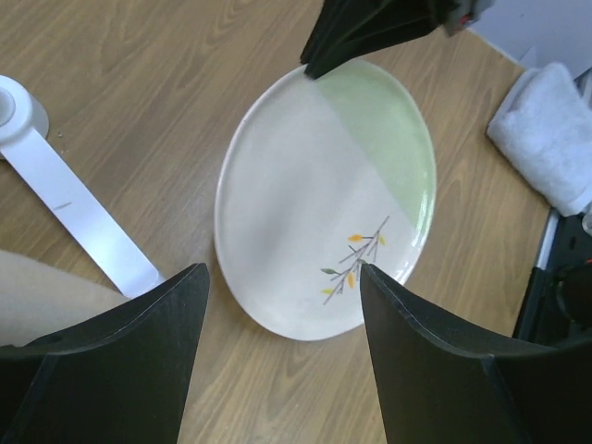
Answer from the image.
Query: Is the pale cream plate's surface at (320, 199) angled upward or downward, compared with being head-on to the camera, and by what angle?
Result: 8° downward
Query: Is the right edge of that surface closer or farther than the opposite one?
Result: Farther
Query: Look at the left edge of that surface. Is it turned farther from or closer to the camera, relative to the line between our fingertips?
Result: Closer to the camera
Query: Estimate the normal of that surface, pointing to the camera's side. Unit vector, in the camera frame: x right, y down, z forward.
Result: x=0.50, y=0.16, z=-0.85
